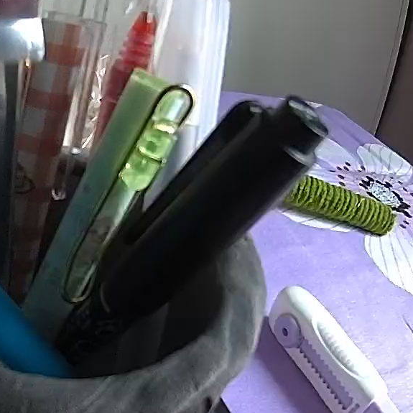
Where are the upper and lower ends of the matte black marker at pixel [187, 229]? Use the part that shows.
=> [305, 102] and [62, 352]
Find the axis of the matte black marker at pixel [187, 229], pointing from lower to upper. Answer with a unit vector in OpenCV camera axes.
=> (0.61, -0.63, -0.48)
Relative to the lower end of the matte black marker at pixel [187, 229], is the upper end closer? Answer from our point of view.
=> Yes.
